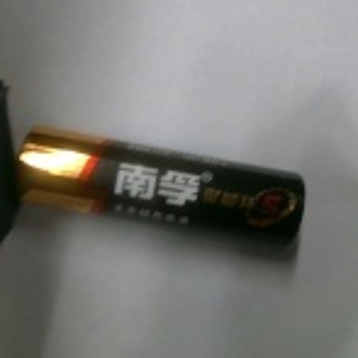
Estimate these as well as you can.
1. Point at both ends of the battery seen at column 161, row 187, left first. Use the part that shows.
column 18, row 162 and column 303, row 212
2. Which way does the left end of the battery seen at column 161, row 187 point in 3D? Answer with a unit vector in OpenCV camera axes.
x=-0.98, y=-0.17, z=0.04
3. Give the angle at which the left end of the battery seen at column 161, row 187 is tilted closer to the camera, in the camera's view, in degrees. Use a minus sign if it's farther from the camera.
-4
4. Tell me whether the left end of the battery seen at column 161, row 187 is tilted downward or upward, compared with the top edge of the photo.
upward
